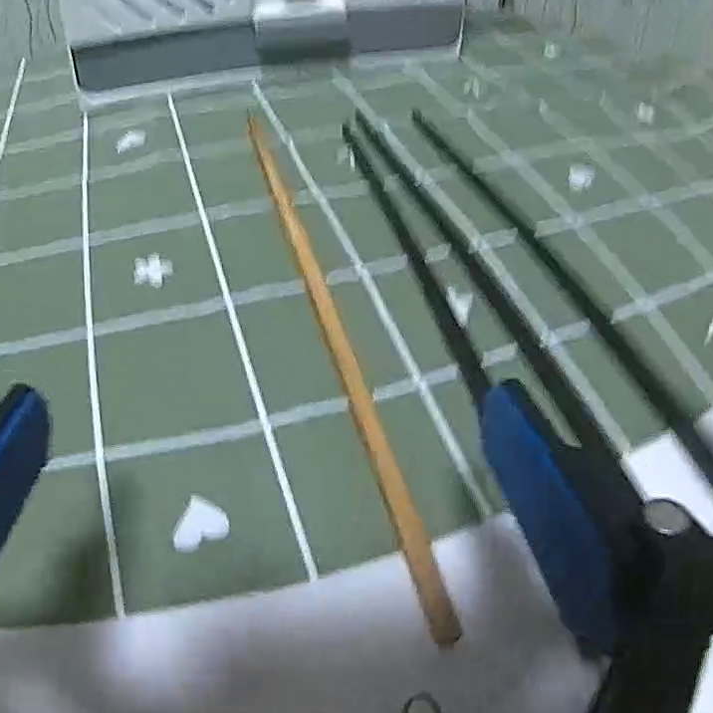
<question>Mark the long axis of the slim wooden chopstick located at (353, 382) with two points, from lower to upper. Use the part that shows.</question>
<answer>(451, 644) and (248, 118)</answer>
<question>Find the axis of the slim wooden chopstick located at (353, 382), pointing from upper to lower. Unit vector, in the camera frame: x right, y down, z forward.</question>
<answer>(0.31, 0.75, -0.58)</answer>
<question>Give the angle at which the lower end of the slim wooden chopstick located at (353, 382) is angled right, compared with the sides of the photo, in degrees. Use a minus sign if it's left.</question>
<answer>21</answer>
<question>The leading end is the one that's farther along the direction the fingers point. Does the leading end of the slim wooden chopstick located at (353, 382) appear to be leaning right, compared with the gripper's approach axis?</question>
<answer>No</answer>
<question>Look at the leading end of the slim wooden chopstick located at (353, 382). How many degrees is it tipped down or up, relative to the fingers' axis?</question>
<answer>24 degrees up</answer>
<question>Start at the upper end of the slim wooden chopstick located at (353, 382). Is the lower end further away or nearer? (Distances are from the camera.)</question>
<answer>Nearer</answer>
